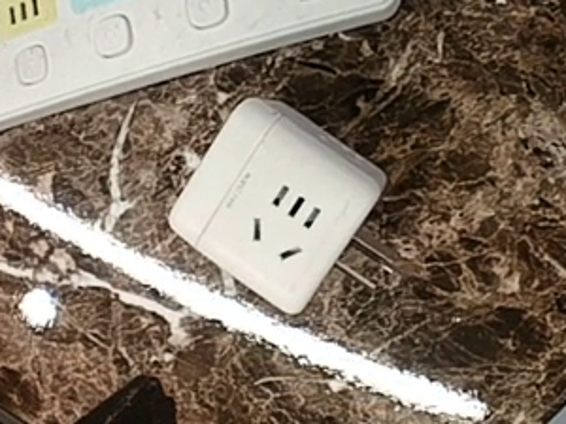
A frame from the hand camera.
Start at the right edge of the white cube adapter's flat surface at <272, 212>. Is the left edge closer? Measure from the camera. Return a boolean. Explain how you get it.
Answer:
Normal (right, down, forward): [-0.19, 0.14, -0.97]
Result: False
